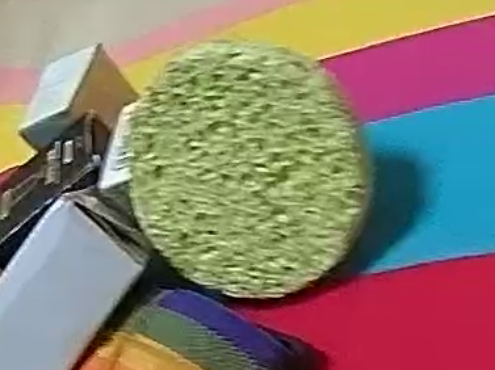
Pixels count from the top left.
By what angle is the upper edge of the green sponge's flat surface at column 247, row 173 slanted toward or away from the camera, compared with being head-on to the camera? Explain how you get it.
Normal (right, down, forward): [-0.35, 0.28, -0.90]
Result: 16 deg toward

